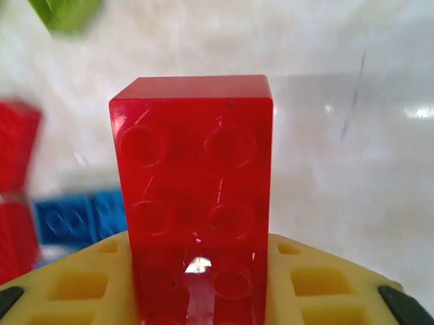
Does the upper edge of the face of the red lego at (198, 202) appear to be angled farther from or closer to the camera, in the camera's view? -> closer
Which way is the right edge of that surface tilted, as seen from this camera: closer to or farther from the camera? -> closer
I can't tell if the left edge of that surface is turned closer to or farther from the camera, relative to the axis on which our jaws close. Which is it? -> farther
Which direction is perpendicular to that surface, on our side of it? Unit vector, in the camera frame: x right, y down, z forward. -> x=-0.07, y=0.37, z=-0.93
